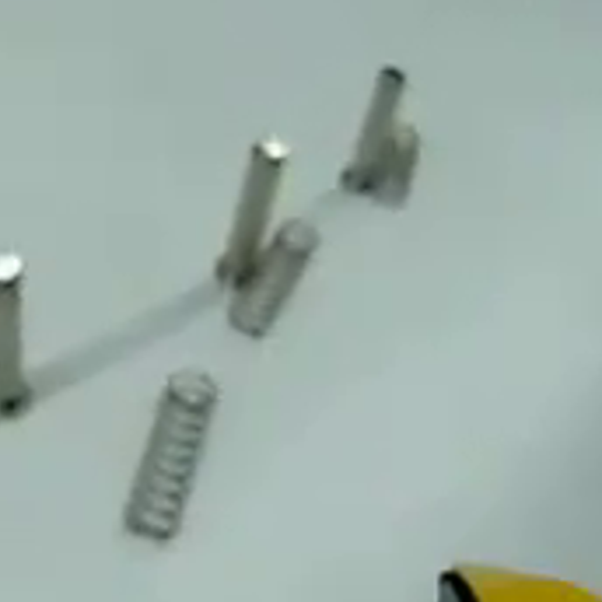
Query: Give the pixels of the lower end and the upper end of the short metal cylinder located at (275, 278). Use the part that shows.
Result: (243, 333) and (307, 222)
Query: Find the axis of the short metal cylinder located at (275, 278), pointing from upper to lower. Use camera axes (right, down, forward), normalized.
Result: x=-0.36, y=0.68, z=-0.63
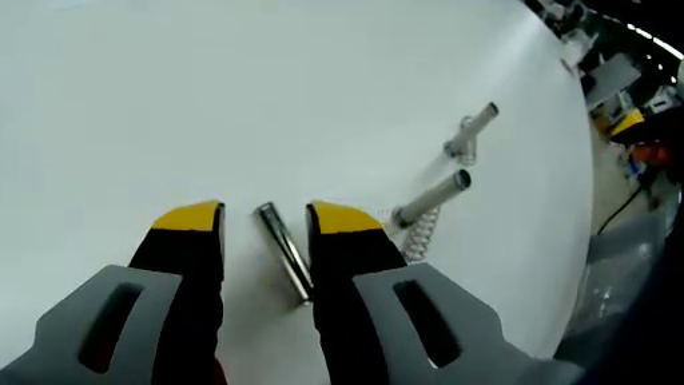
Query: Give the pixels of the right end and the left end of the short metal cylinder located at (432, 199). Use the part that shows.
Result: (469, 174) and (393, 221)
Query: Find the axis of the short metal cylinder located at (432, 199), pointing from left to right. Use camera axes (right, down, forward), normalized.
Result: x=0.43, y=-0.36, z=-0.83
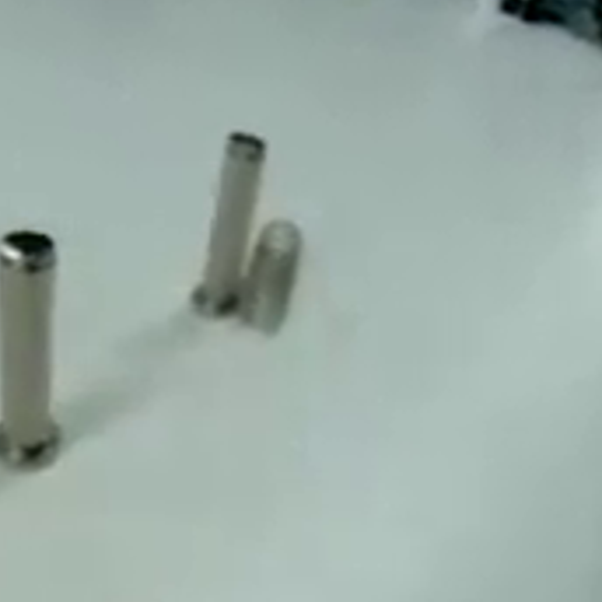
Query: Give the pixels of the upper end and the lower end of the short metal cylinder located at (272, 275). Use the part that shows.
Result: (285, 221) and (259, 330)
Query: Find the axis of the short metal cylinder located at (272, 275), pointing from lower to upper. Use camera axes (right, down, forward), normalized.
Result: x=0.16, y=-0.75, z=0.65
